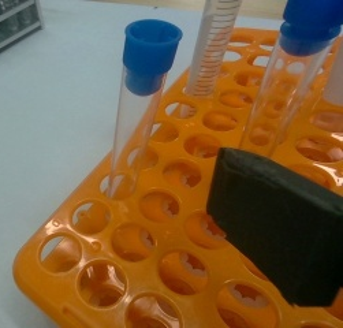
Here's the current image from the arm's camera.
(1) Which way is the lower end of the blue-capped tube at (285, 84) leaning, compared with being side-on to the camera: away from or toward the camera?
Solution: Away
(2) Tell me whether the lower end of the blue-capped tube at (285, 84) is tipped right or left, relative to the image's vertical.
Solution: Left
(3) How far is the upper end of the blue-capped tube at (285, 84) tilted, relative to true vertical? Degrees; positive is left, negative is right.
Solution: 1
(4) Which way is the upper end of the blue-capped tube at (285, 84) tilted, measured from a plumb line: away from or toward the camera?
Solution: Toward
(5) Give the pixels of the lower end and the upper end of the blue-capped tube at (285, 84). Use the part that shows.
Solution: (258, 153) and (320, 0)
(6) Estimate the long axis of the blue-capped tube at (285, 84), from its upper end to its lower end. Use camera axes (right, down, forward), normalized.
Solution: [0.00, 0.56, 0.83]
